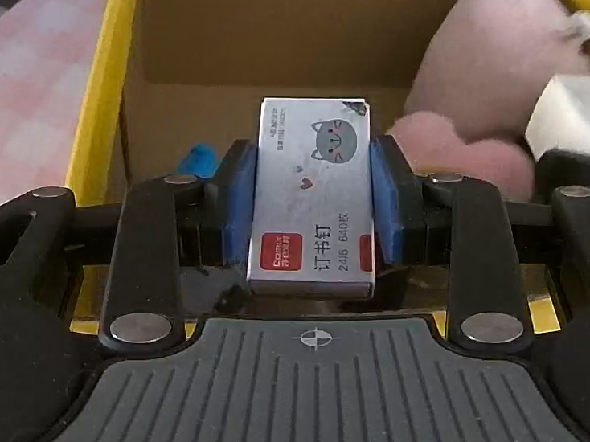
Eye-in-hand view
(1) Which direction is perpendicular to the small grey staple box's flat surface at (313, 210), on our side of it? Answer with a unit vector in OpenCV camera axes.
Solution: (-0.09, -0.39, -0.92)
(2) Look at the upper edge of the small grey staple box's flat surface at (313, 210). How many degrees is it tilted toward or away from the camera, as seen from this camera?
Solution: 24 degrees away
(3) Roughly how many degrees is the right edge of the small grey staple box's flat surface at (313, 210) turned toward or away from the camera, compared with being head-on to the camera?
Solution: 4 degrees toward
